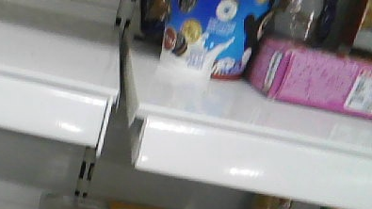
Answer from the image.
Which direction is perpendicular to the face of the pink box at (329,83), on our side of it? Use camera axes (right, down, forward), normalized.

[0.12, 0.22, -0.97]

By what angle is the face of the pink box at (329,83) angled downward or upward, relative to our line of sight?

Downward by 12 degrees

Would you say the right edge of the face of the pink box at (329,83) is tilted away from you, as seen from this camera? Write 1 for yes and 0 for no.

1

